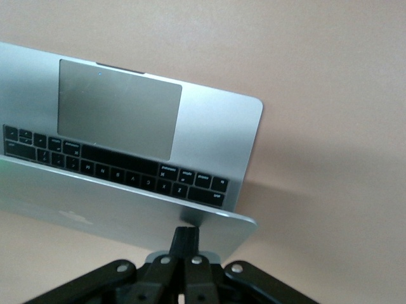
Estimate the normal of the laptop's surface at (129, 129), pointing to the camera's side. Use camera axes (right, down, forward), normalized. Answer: (-0.14, 0.25, -0.96)
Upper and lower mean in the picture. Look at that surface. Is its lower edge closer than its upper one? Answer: No
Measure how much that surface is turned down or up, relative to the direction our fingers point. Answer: 8 degrees down
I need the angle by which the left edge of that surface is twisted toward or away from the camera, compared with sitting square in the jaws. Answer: 8 degrees away from the camera
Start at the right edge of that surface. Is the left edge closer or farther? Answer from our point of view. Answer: Farther
